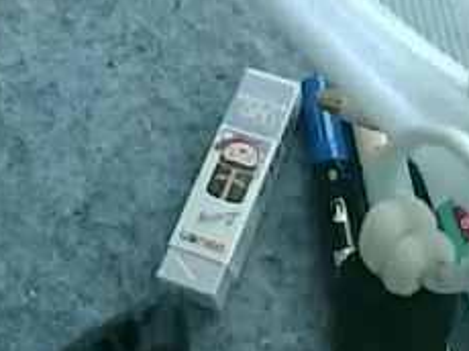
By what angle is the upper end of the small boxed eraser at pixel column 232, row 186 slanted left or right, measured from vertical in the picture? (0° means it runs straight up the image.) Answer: 22 deg right
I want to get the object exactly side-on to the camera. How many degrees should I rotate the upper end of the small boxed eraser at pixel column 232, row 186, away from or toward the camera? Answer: turn it 17 deg toward the camera
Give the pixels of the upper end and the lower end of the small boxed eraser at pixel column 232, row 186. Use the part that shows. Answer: column 277, row 75 and column 186, row 298
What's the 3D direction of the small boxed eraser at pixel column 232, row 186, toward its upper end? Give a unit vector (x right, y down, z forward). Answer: [0.36, -0.88, 0.31]
